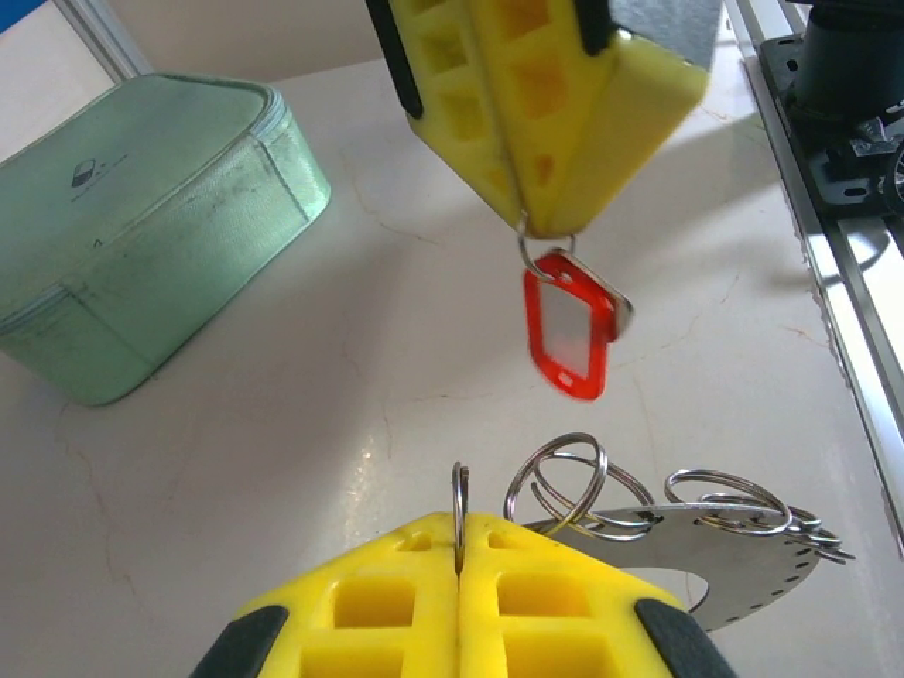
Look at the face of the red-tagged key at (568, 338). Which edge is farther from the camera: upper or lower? lower
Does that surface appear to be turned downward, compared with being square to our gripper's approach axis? yes
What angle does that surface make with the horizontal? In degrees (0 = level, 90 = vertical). 83°
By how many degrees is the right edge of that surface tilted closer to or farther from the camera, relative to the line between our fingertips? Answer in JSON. {"direction": "closer", "degrees": 38}
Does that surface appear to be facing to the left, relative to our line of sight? yes
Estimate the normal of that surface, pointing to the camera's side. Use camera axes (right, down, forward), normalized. x=-0.62, y=0.63, z=-0.47
